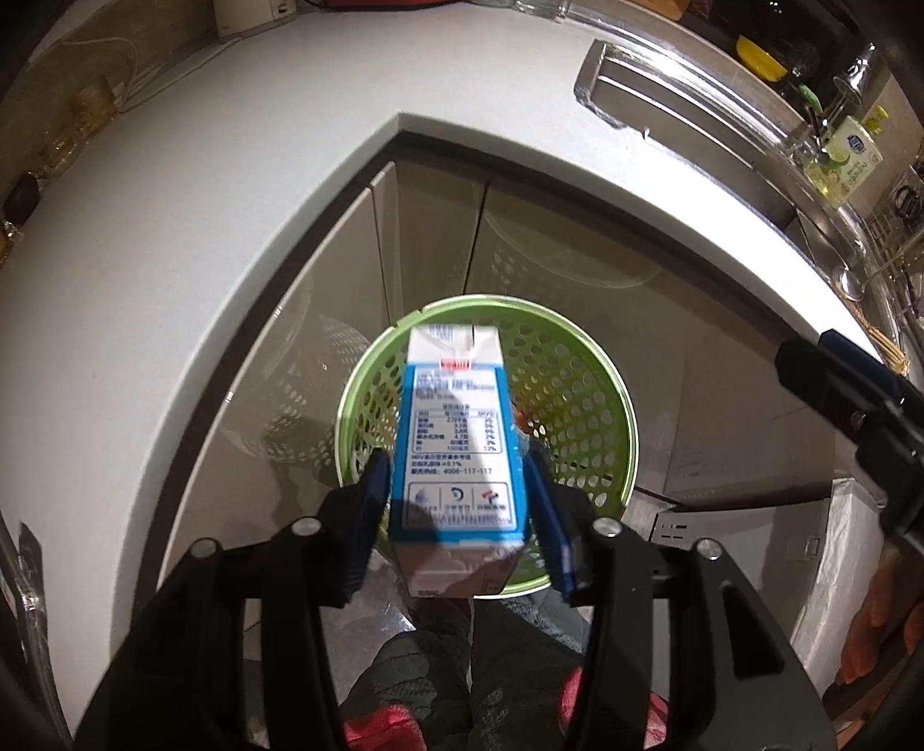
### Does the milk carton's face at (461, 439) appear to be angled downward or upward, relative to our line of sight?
upward

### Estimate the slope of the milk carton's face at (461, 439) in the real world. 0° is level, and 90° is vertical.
31°

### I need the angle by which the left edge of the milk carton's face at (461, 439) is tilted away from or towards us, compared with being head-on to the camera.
4° towards us

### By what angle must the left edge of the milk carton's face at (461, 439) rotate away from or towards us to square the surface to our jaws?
turn it 1° away from us

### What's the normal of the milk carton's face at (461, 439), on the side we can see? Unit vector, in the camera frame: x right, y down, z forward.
x=0.05, y=-0.77, z=-0.64

